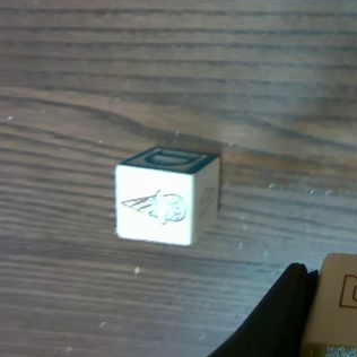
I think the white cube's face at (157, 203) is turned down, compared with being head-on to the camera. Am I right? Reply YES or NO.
YES

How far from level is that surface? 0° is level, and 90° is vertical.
1°.

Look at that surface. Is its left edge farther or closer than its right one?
Farther.

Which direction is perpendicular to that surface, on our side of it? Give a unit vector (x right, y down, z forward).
(-0.39, 0.29, -0.87)

